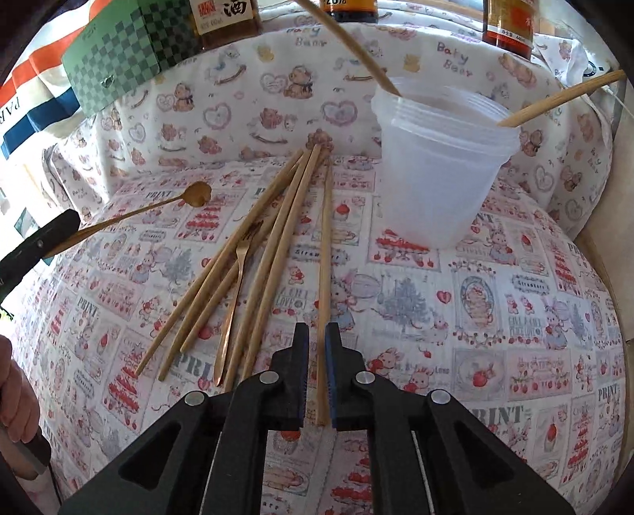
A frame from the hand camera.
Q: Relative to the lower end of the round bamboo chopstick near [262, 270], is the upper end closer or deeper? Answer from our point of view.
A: Deeper.
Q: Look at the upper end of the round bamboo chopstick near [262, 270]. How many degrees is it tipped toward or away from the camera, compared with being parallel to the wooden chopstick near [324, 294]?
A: Toward the camera by 5 degrees.
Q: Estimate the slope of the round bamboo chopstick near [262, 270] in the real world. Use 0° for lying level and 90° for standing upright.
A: 3 degrees.
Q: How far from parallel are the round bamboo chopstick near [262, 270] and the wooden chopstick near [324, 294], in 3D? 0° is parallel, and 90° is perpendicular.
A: 9 degrees.
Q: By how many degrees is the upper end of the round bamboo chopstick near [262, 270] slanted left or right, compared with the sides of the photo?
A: Right by 19 degrees.
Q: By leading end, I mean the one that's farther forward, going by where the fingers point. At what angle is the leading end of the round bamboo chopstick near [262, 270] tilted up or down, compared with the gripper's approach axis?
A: Up by 44 degrees.
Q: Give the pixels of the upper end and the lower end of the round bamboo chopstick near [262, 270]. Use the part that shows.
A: [308, 152] and [226, 391]
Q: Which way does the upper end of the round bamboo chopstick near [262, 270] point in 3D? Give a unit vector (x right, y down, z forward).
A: (0.19, -0.82, 0.54)
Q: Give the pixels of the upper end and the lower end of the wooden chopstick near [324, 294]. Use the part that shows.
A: [328, 162] and [318, 425]
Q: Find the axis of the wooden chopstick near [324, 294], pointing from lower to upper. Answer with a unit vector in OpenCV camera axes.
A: (0.05, -0.81, 0.59)
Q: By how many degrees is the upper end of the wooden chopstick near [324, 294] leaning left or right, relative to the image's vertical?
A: Right by 2 degrees.
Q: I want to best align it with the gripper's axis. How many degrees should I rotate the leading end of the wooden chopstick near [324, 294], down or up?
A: Turn it down by 41 degrees.
